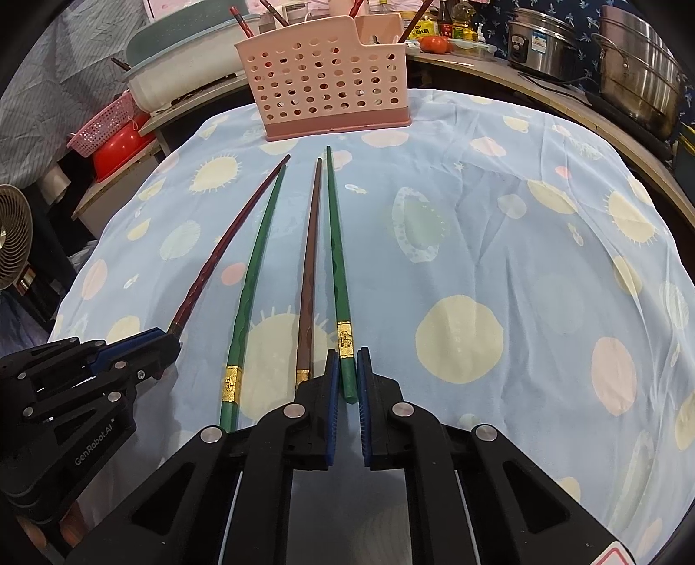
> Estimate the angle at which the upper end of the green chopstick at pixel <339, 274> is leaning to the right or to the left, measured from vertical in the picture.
5 deg to the left
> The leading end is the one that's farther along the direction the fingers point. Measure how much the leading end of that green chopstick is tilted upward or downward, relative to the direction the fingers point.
40 deg upward
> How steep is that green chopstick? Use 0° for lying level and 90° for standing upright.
1 deg
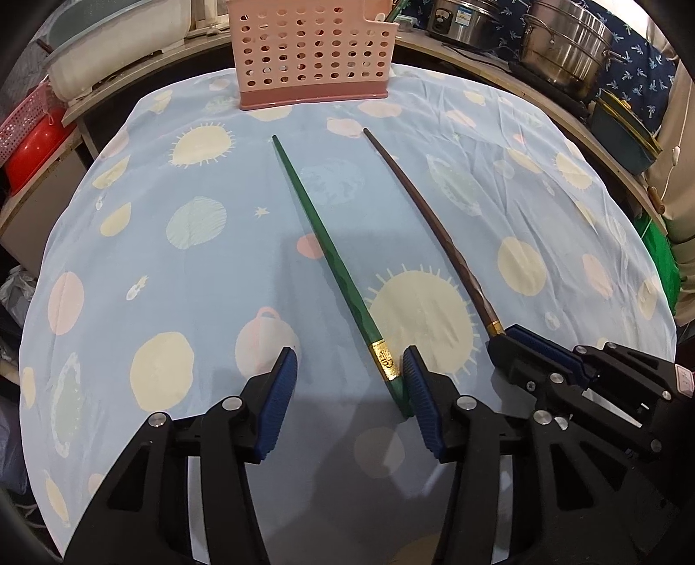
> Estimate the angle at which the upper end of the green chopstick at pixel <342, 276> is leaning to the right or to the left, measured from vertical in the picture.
26 deg to the left
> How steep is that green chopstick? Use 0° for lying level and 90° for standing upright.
1 deg
